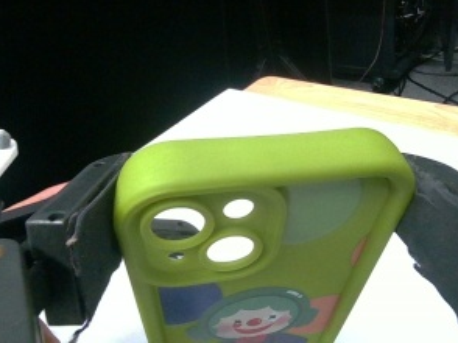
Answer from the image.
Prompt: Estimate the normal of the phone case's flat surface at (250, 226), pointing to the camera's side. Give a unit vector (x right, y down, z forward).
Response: x=0.15, y=0.62, z=-0.77

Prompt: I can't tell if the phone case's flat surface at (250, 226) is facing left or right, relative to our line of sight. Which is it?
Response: right

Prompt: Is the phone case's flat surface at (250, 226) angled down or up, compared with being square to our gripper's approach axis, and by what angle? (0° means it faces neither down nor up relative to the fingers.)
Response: 18° down

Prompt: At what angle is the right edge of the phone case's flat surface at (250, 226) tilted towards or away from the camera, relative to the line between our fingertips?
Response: 8° away

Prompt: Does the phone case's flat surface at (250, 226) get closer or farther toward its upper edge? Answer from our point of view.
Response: closer

